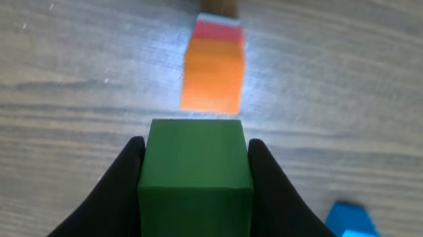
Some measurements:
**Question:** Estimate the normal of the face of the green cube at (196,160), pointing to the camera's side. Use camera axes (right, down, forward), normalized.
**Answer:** x=0.04, y=-0.80, z=-0.60

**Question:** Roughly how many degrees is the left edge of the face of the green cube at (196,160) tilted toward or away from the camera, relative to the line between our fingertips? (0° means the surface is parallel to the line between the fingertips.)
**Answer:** away from the camera by 1°

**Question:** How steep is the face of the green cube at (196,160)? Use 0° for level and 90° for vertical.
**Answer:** 82°

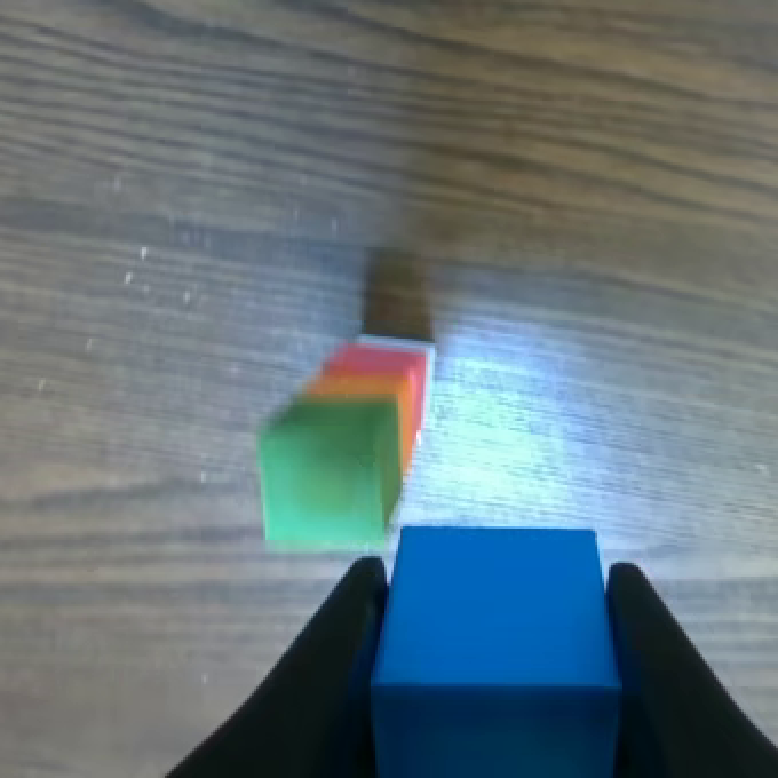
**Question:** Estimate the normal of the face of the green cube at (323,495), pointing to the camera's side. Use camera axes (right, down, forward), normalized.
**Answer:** x=-0.16, y=0.21, z=-0.96

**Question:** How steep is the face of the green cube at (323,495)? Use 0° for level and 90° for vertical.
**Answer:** 2°

